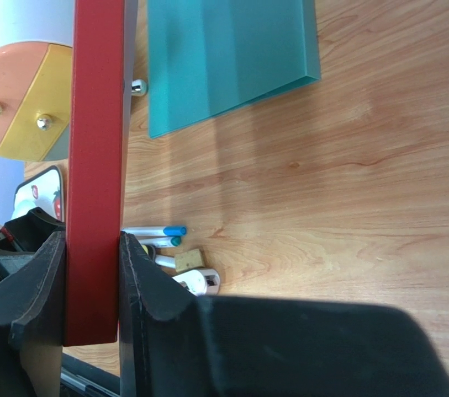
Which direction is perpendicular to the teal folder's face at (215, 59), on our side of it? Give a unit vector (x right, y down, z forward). [-0.67, -0.05, -0.74]
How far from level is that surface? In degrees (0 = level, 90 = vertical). 5 degrees
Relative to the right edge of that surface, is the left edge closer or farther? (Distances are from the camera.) farther
